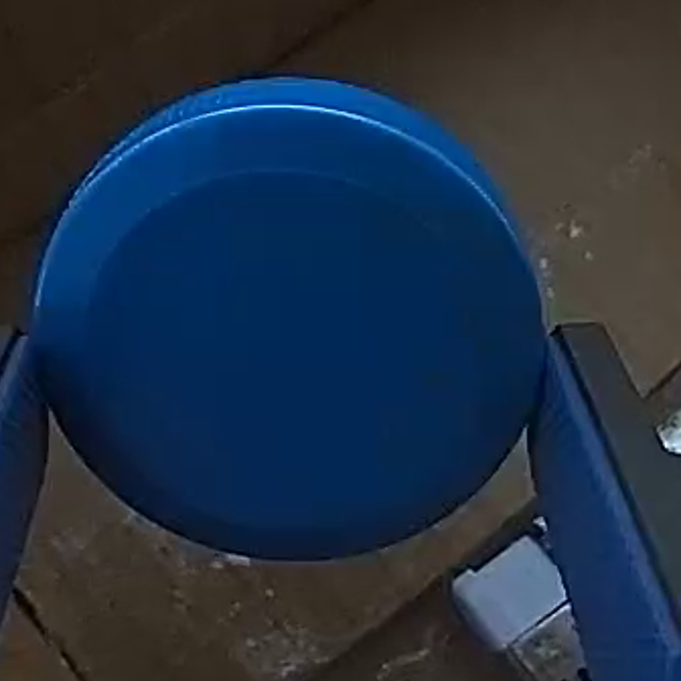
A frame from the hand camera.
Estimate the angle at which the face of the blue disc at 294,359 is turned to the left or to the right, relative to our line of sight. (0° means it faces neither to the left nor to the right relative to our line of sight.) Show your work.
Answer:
Normal (right, down, forward): (-0.02, 0.44, -0.90)
Result: 4° to the left
